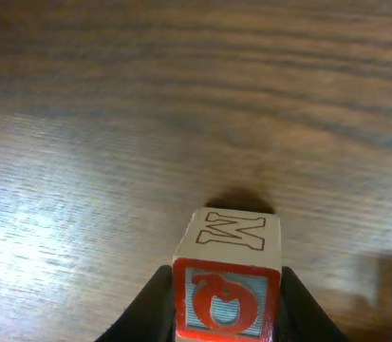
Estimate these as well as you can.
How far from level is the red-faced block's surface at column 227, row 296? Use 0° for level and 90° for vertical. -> 6 deg.
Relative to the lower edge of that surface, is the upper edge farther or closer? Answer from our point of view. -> Closer.
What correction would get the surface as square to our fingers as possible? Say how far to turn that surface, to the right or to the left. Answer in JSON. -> {"turn": "right", "degrees": 6}
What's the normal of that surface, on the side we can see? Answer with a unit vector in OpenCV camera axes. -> [-0.19, 0.15, -0.97]
